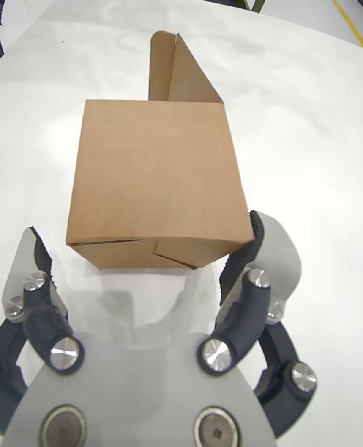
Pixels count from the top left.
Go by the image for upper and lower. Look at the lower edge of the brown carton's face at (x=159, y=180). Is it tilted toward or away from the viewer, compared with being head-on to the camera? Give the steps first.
Normal (right, down, forward): [0.17, -0.30, -0.94]
Result: Toward.
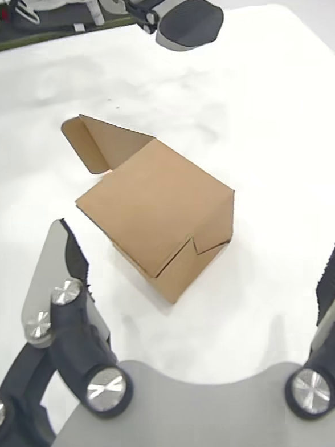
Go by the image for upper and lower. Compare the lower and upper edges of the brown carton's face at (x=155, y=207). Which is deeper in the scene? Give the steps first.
Normal (right, down, forward): [-0.18, -0.41, -0.90]
Result: Upper.
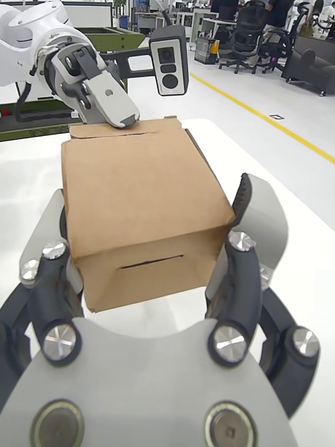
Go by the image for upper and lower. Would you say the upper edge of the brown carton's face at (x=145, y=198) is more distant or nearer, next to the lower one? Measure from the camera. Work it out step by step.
Normal (right, down, forward): [0.10, -0.44, -0.89]
Result: More distant.
